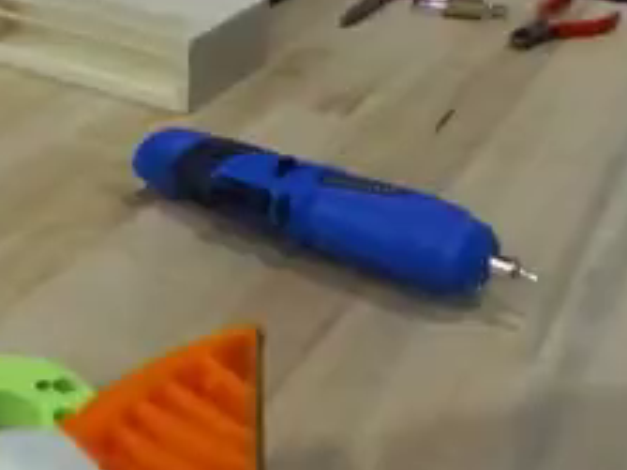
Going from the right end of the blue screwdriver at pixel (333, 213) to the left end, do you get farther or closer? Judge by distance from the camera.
Farther

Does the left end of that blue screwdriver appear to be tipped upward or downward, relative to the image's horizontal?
Up

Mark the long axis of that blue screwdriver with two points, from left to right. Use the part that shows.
(137, 147) and (535, 281)

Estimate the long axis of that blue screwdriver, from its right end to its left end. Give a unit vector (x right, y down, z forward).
x=-0.86, y=-0.30, z=0.40

